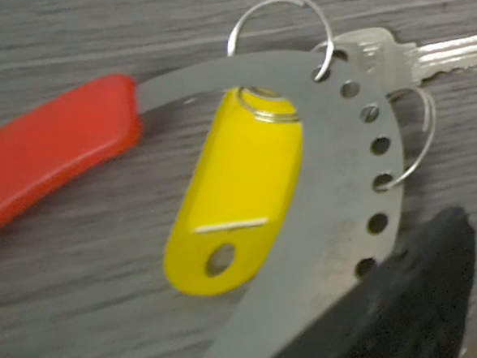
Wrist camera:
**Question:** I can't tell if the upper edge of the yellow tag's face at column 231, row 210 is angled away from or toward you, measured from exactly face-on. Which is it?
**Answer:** away

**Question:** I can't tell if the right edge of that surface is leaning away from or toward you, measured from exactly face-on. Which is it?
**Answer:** toward

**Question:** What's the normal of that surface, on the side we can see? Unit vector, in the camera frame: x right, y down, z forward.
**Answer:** [-0.47, -0.27, -0.84]

